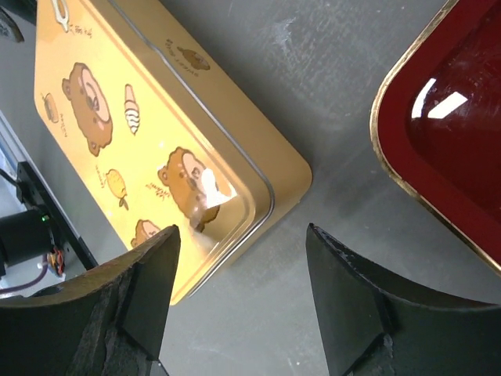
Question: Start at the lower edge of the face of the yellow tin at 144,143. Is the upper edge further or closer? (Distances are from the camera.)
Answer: closer

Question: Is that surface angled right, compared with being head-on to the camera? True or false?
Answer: false

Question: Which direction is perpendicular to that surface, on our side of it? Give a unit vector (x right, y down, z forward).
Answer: x=-0.61, y=0.28, z=-0.74

